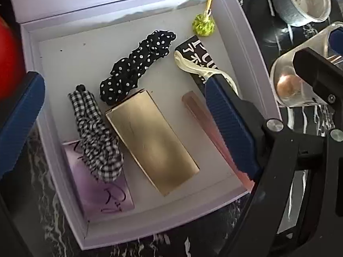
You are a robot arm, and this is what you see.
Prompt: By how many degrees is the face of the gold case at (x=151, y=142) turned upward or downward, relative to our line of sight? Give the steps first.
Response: Normal (right, down, forward): [0.30, 0.05, -0.95]
Result: 7° down

